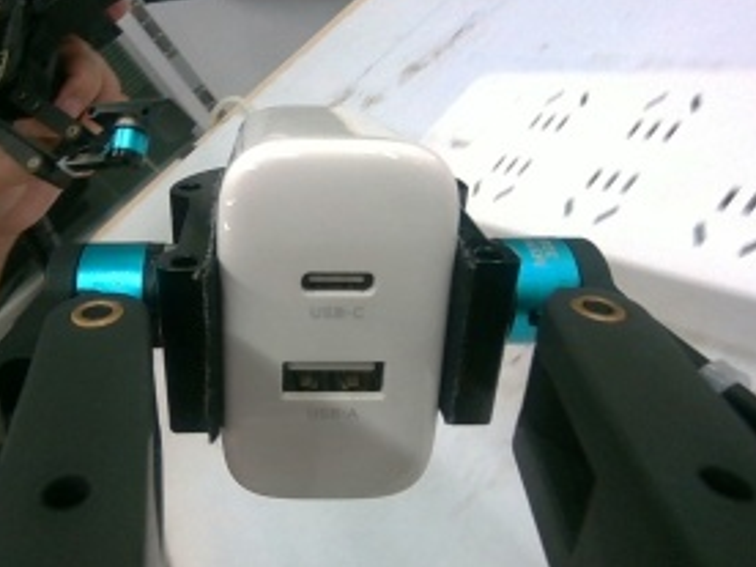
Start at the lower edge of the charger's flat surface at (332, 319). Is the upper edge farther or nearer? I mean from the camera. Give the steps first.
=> Normal (right, down, forward): x=0.17, y=0.34, z=-0.93
Result: nearer
